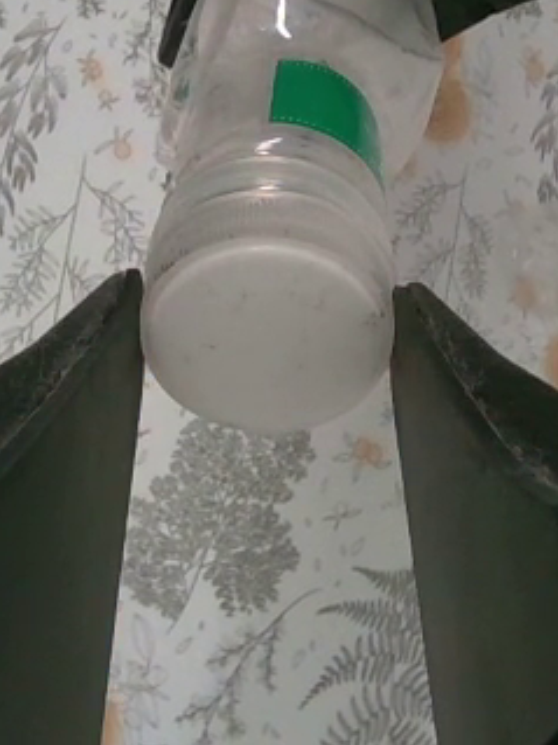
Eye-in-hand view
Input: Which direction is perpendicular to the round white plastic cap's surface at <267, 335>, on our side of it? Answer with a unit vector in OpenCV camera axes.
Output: x=0.01, y=0.62, z=-0.79
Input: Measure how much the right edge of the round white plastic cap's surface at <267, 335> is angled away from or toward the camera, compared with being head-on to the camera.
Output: 0 deg
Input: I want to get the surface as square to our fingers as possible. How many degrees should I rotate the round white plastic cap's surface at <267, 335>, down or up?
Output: Turn it 23 deg down
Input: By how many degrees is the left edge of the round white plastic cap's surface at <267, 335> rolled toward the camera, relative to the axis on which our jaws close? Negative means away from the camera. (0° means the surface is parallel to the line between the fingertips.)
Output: 1
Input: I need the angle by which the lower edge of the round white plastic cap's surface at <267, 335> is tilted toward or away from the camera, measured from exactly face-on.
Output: 36 deg away from the camera
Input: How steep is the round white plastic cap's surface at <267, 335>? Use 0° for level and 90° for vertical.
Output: 43 deg
